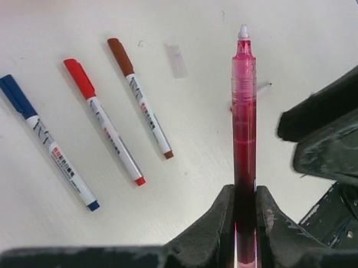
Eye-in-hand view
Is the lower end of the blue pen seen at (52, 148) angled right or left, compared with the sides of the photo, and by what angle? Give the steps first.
Ends: lower (96, 209); upper (1, 77)
Result: Right by 36 degrees
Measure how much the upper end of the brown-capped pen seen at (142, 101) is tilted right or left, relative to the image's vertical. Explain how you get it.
Ends: upper (112, 37); lower (169, 158)
Result: Left by 25 degrees
